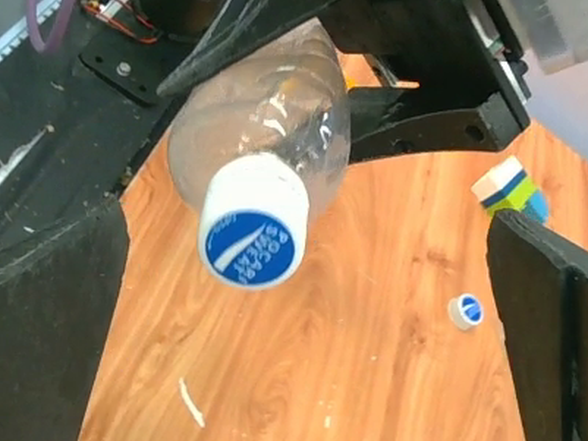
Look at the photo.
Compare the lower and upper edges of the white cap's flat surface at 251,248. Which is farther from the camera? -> the lower edge
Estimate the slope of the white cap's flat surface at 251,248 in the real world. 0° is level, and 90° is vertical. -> 65°
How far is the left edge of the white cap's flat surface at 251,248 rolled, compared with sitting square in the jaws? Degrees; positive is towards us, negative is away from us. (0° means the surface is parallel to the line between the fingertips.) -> 1
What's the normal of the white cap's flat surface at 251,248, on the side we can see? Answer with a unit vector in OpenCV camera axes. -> x=-0.04, y=0.50, z=-0.87
